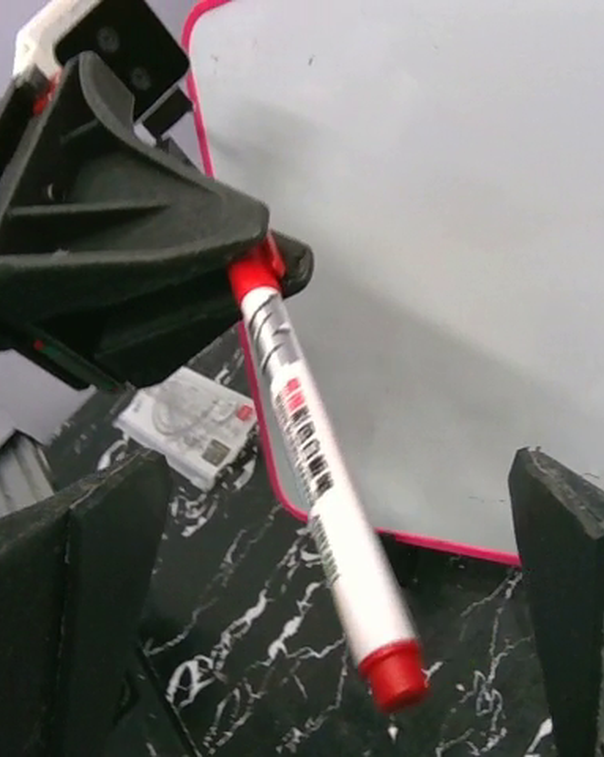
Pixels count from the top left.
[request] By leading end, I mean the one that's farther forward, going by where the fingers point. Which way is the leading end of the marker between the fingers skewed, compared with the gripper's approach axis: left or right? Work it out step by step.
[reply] Ends: upper (238, 247); lower (407, 706)
Axis, lower to upper (right, down, forward): (-0.26, -0.69, 0.68)
Fingers: (0.05, -0.76, 0.65)
Result: Left.
